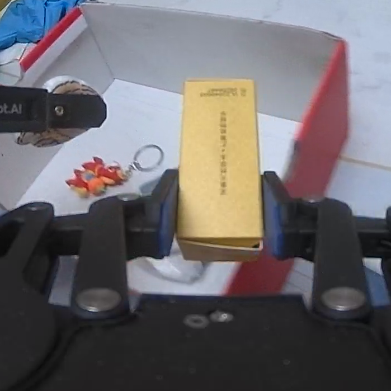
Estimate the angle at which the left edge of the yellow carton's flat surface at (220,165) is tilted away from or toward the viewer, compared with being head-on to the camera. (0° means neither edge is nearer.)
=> 4° away.
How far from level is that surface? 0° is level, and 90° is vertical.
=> 12°.
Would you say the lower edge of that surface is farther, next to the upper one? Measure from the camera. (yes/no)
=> No.
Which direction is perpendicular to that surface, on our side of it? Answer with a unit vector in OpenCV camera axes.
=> x=-0.11, y=-0.37, z=-0.92
